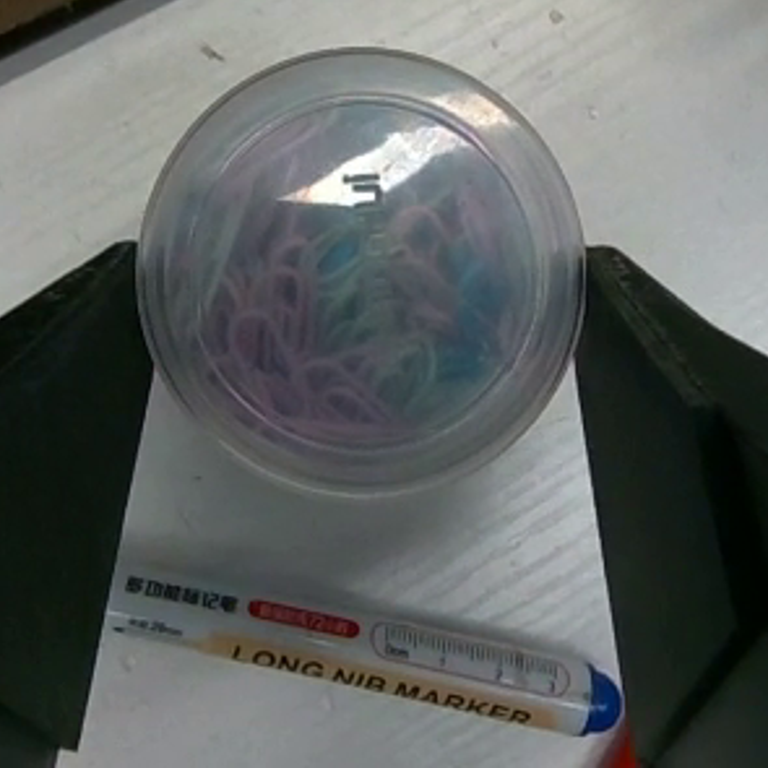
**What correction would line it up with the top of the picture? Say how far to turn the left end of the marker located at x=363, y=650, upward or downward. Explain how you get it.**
Ends: left x=111, y=594; right x=621, y=705
Result: turn it downward by 12 degrees

